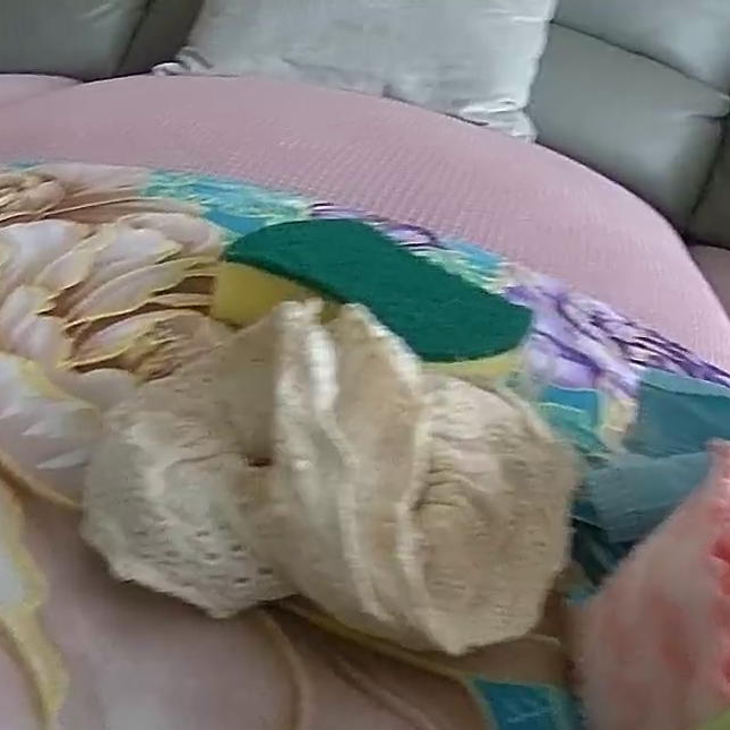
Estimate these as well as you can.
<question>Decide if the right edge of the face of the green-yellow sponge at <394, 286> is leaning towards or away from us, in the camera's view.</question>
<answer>Away from us</answer>
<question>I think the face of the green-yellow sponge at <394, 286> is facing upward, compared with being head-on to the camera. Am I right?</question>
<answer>Yes</answer>
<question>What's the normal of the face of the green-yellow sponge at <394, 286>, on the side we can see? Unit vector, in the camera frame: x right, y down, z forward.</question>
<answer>x=0.24, y=-0.81, z=-0.53</answer>
